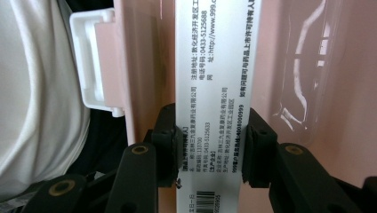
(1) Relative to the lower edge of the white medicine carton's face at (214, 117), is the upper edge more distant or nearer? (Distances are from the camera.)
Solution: nearer
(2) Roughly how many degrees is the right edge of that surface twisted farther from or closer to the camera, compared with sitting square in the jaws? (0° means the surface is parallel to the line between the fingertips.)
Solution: 1 degree closer
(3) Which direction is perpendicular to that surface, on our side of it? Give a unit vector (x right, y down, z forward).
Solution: [-0.02, 0.27, -0.96]
